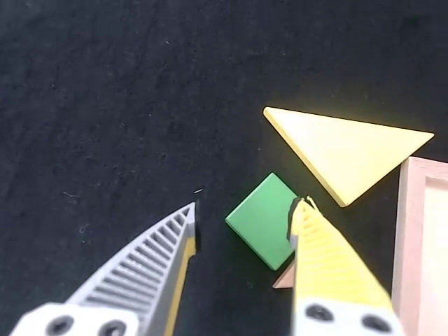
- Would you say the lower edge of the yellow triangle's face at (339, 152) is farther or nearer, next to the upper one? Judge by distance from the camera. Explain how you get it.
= Normal (right, down, forward): [0.05, -0.28, -0.96]
Result: nearer
